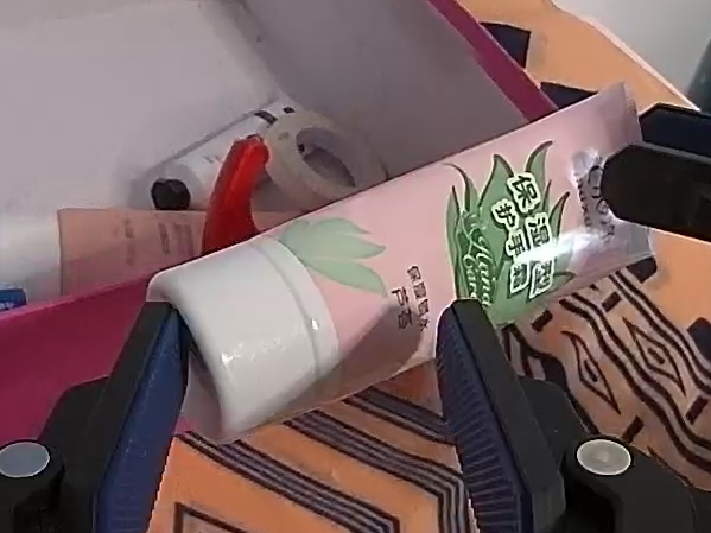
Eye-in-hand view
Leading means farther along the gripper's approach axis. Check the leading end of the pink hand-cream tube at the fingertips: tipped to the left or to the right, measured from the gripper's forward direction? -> right
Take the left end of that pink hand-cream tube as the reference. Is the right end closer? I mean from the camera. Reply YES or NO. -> NO
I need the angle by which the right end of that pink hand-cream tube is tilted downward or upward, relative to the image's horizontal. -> up by 26 degrees
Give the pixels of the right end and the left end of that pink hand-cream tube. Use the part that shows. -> column 654, row 138 and column 168, row 377
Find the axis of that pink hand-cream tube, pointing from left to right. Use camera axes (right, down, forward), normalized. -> [0.76, -0.34, 0.55]
